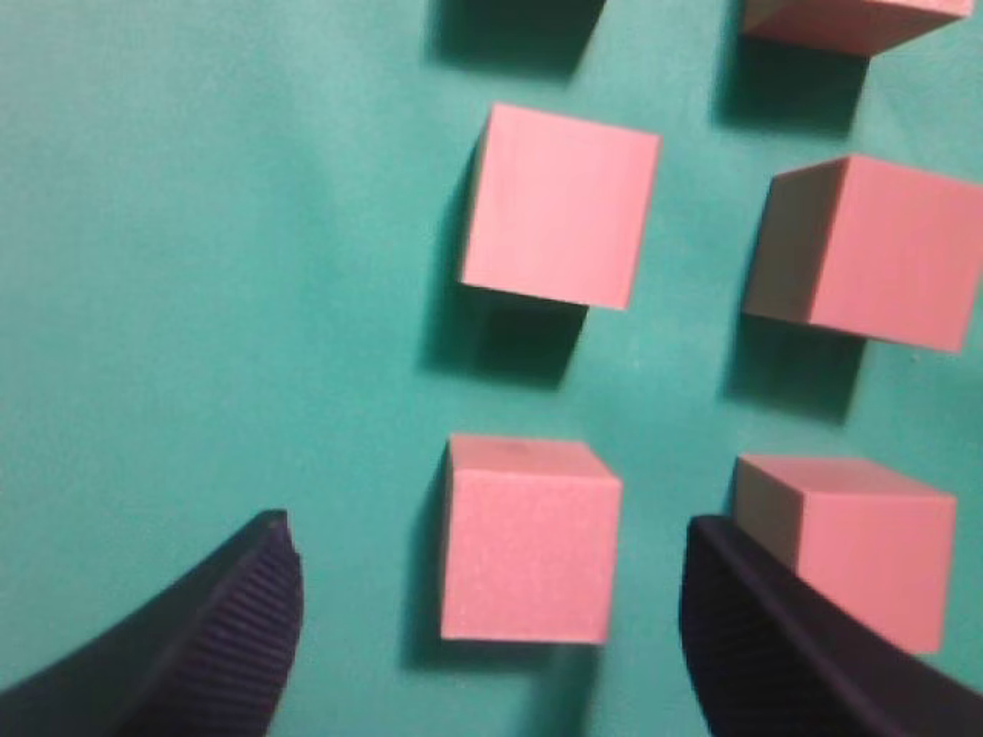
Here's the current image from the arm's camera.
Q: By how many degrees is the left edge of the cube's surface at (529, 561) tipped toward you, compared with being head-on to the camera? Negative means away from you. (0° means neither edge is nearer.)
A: 7
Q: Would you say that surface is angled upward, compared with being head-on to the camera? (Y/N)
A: N
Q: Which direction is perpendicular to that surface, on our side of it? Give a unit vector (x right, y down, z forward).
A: [0.07, 0.11, -0.99]
